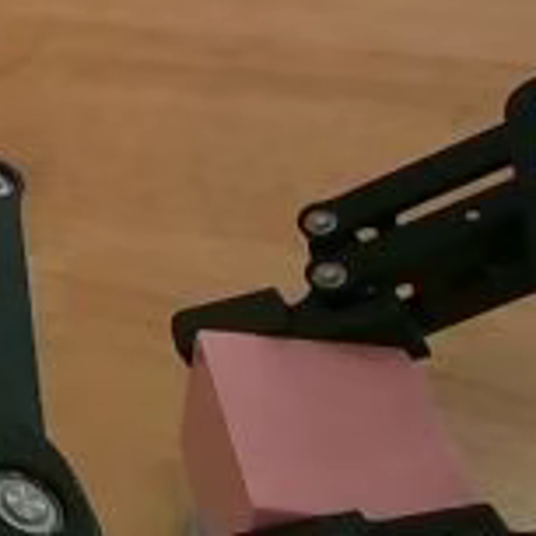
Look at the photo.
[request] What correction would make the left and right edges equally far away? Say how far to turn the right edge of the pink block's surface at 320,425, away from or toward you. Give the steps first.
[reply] Normal (right, down, forward): x=0.14, y=-0.64, z=-0.75
Result: turn it 11 deg toward me
